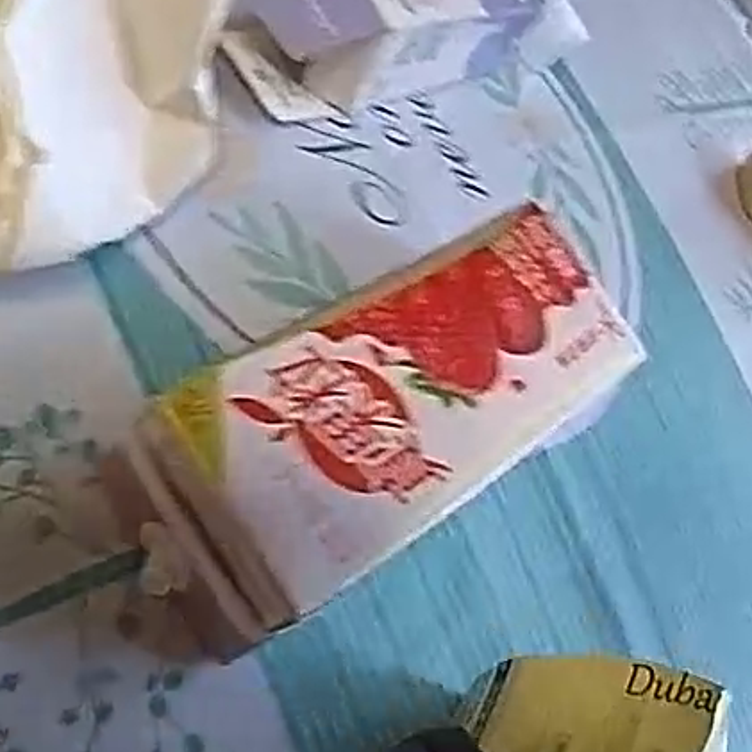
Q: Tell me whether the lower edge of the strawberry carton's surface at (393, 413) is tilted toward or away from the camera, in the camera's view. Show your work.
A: Normal (right, down, forward): (0.50, -0.45, -0.74)
Result: Toward the camera
